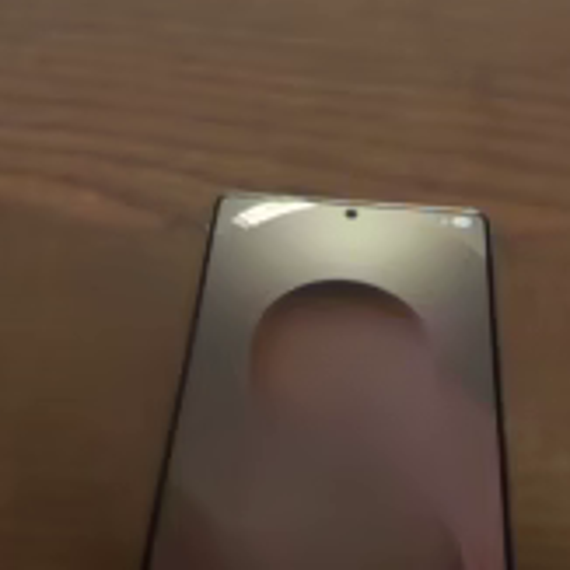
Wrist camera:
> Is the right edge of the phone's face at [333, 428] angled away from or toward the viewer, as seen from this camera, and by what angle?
Away by 5°.
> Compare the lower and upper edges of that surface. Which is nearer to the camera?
Lower.
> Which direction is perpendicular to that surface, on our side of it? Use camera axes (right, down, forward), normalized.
(0.05, -0.64, -0.76)
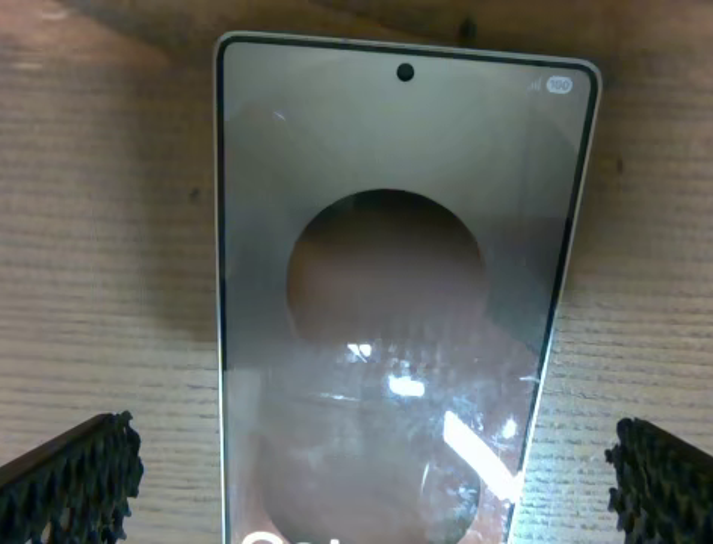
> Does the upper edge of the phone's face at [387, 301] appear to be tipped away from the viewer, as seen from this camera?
No.
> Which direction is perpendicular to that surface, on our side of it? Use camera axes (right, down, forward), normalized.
(-0.09, 0.32, -0.94)
